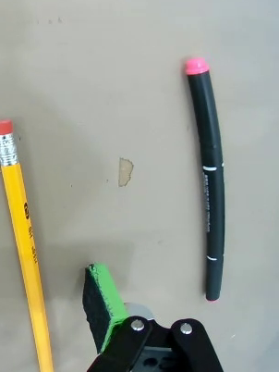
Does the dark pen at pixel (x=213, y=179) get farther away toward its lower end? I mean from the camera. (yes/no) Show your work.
Ends: lower (x=211, y=301); upper (x=195, y=58)
Axis, upper to lower (right, down, forward): x=0.15, y=0.89, z=0.42
Result: yes
